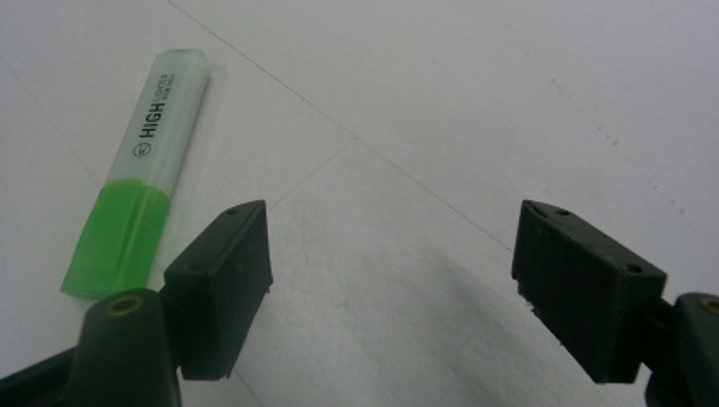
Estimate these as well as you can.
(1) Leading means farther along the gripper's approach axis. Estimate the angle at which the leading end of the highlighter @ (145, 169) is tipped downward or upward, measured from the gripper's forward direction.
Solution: upward by 41 degrees
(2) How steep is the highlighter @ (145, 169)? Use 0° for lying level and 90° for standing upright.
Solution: 0 degrees
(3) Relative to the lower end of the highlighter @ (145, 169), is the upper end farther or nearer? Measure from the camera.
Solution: farther
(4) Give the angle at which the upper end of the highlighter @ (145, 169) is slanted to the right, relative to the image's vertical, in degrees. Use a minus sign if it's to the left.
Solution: 20
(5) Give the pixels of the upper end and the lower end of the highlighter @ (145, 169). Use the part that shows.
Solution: (189, 46) and (99, 300)
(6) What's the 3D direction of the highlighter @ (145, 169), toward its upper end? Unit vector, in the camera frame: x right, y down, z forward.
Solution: [-0.01, -0.86, 0.51]
